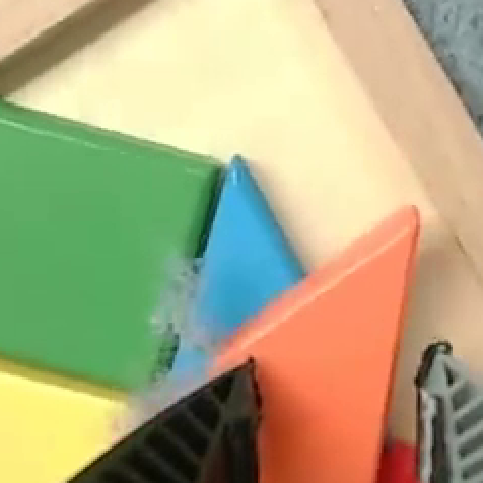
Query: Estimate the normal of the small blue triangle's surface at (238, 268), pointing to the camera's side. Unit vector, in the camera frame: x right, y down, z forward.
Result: (-0.08, 0.19, -0.98)
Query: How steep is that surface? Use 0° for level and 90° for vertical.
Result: 2°
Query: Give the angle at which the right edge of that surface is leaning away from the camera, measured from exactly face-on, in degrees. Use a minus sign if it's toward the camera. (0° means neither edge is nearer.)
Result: -5
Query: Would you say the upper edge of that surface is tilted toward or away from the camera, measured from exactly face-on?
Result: Toward the camera
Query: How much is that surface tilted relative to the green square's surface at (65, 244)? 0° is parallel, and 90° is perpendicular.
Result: 2°
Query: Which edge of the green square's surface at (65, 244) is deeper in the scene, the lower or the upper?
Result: The lower edge
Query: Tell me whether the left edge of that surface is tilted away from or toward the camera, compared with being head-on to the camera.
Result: Away from the camera
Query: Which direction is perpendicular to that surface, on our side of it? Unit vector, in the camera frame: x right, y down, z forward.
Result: (-0.10, 0.22, -0.97)
